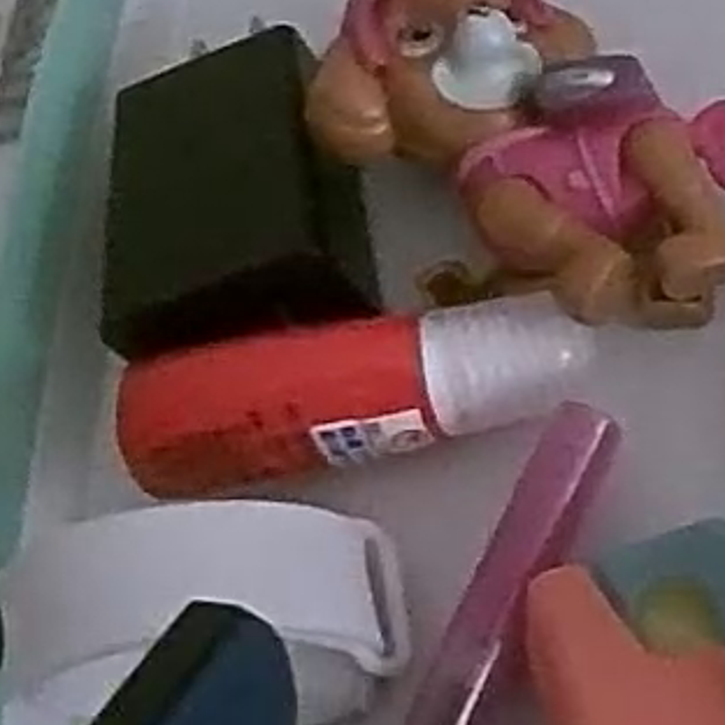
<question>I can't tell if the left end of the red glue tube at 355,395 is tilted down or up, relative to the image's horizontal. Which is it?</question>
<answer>Down</answer>
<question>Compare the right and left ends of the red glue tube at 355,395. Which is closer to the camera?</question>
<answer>Right</answer>
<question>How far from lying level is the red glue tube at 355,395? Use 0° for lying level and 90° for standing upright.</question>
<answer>10°</answer>
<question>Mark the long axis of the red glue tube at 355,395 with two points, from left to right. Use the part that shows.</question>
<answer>115,441 and 597,347</answer>
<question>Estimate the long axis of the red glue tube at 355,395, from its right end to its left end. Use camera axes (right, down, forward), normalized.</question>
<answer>x=-0.96, y=0.19, z=0.20</answer>
